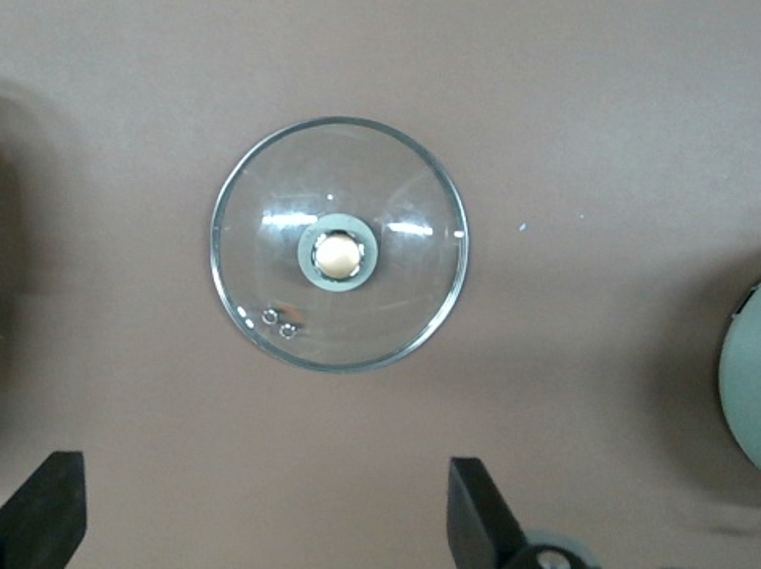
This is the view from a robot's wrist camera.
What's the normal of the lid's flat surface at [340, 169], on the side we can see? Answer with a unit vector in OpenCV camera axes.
x=0.10, y=0.16, z=-0.98
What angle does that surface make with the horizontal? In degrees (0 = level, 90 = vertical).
0 degrees
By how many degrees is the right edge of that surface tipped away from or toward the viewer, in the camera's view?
2 degrees away
